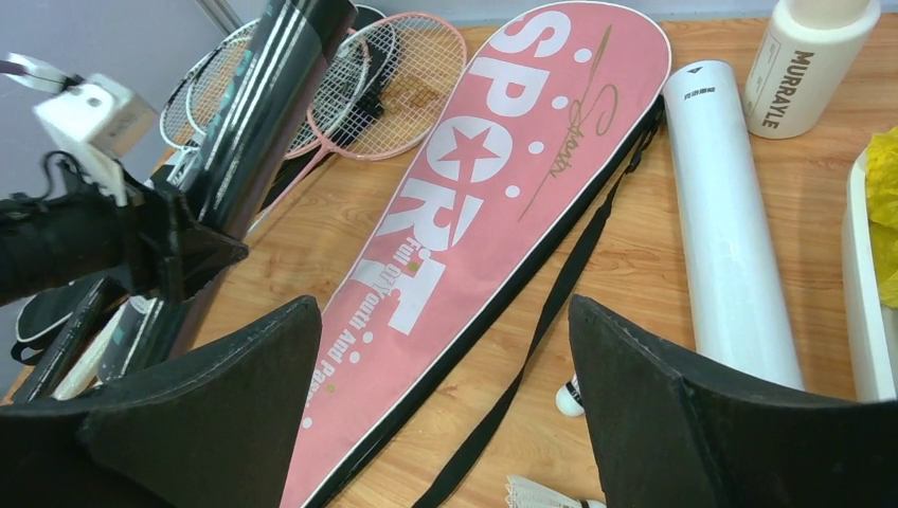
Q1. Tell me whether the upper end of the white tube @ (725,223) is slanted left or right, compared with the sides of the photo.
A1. left

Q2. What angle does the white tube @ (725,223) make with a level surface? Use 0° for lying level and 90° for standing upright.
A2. 1°

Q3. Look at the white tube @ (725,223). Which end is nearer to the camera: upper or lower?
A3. lower

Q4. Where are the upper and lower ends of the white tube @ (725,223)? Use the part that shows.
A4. (694,62) and (755,389)

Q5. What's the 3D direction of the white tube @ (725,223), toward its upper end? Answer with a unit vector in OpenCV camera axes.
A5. [0.08, -0.91, 0.40]

